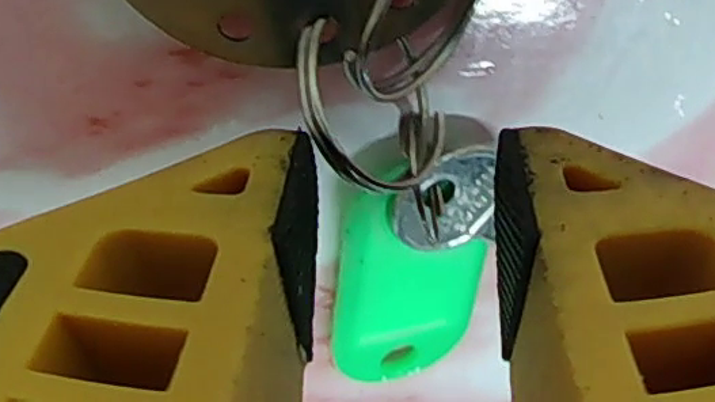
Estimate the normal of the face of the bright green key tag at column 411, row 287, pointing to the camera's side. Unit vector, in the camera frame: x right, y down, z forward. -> (0.32, 0.65, -0.69)
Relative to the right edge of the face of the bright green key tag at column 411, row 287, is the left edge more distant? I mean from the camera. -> No
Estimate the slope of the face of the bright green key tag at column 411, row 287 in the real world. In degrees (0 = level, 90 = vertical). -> 4 degrees
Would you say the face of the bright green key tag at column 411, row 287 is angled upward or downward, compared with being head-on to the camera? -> Downward
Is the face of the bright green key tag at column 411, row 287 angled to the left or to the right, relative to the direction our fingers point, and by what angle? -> To the right by 19 degrees
